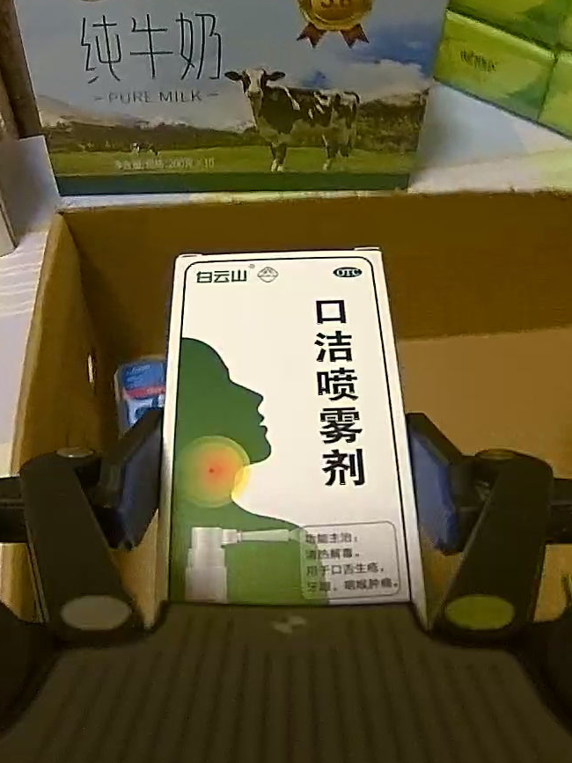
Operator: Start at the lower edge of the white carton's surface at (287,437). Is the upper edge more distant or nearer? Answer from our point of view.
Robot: more distant
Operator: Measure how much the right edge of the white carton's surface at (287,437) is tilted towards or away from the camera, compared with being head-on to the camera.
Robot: towards the camera by 2 deg
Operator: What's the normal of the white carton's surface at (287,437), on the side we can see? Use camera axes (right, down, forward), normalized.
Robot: (-0.03, -0.48, -0.87)
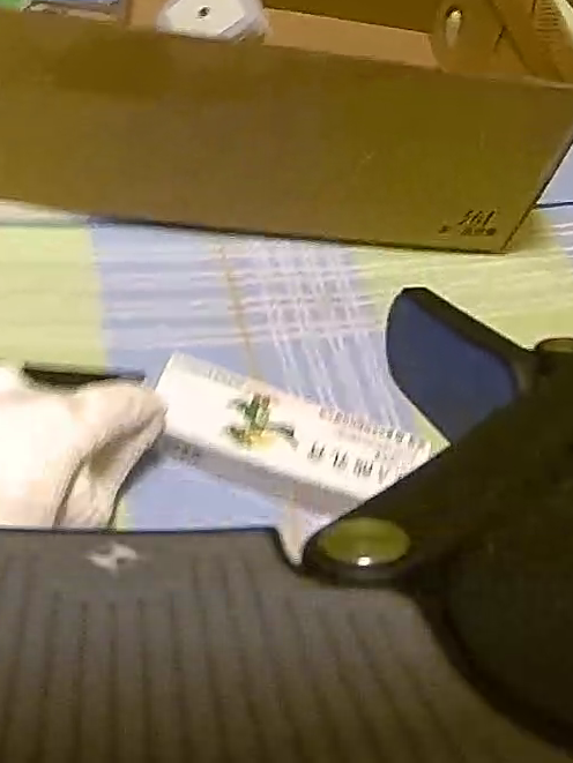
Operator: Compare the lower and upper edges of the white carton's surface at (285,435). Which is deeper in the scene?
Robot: the upper edge
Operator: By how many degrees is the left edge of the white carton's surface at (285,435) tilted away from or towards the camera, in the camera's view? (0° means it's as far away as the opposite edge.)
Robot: towards the camera by 17 deg
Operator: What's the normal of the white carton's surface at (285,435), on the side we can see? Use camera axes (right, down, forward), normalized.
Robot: (0.25, -0.52, -0.81)
